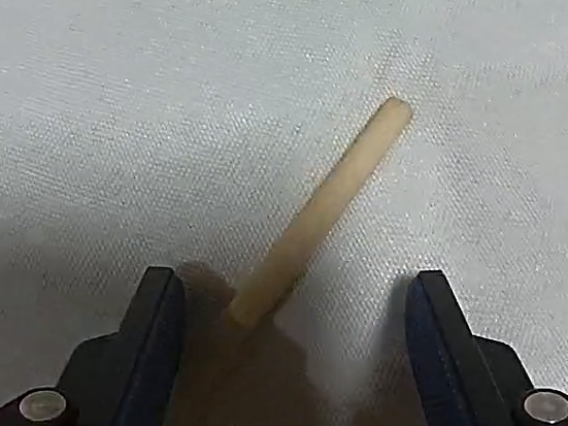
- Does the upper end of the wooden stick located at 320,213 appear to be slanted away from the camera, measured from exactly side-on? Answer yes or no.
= Yes.
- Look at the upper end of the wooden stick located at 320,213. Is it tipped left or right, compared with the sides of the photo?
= Right.
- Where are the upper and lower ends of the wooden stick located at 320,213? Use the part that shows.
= 403,101 and 236,325
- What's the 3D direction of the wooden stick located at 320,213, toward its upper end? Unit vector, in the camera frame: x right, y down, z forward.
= [0.59, -0.78, 0.21]
